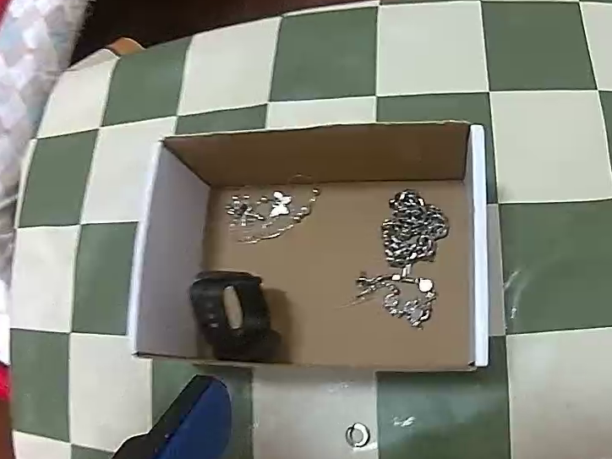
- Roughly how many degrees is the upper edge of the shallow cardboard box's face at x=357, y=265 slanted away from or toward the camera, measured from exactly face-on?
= 12 degrees away
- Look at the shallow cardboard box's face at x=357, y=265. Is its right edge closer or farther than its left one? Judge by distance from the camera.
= closer
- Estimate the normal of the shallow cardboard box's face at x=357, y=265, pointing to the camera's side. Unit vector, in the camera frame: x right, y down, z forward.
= [-0.27, -0.27, -0.92]
